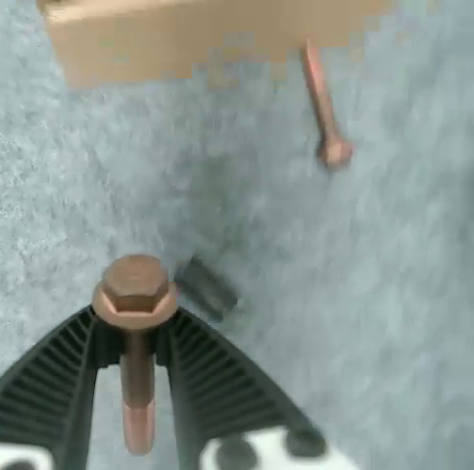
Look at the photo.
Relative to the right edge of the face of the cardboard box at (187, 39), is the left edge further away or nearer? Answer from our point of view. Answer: Nearer
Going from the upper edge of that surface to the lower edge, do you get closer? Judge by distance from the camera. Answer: No
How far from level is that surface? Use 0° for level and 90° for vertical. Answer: 89°
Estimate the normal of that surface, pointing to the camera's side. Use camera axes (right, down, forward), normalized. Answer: (0.23, 0.97, -0.11)
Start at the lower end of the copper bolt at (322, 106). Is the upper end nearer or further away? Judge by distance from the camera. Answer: Further away
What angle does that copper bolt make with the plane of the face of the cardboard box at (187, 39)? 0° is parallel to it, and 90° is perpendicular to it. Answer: 84°
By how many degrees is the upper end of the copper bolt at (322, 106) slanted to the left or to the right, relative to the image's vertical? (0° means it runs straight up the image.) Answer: To the left by 14°
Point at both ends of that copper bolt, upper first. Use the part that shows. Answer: (306, 41) and (337, 167)
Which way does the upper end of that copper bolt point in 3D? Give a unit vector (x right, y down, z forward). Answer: (-0.18, -0.96, 0.20)
